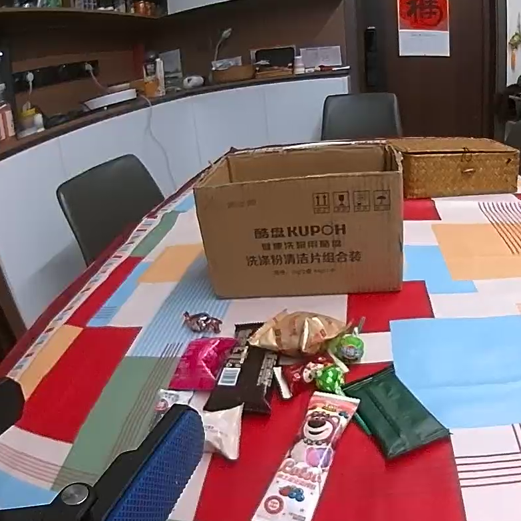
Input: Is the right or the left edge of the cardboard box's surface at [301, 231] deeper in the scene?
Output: left
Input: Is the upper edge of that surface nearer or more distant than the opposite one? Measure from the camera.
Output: nearer
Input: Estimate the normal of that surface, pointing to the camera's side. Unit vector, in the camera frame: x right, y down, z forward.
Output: [-0.21, 0.49, -0.84]
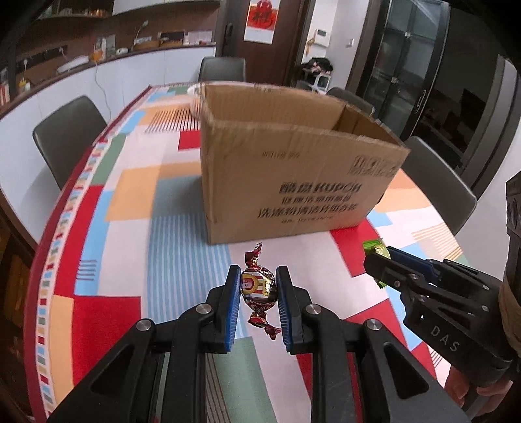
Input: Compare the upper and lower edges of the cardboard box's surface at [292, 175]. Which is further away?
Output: lower
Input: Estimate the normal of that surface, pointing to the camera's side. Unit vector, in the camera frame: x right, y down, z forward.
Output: [0.24, 0.75, -0.62]
